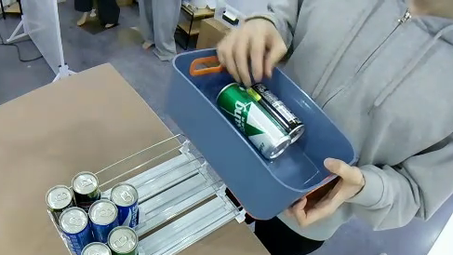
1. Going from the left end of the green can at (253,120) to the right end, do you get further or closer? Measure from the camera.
closer
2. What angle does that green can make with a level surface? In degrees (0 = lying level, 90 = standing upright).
1 degree
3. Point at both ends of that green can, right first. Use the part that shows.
(283,151) and (221,89)
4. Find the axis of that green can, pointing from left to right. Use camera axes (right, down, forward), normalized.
[0.64, 0.66, -0.39]
